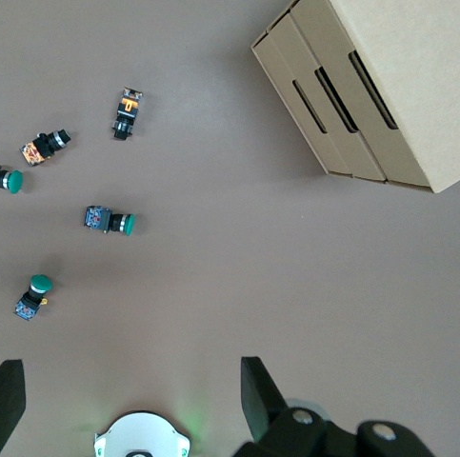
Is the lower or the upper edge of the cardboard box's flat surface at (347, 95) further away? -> the lower edge
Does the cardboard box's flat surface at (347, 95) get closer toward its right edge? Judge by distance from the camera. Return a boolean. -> true
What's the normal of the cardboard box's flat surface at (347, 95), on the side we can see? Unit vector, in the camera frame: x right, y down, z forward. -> (-0.83, 0.56, -0.02)
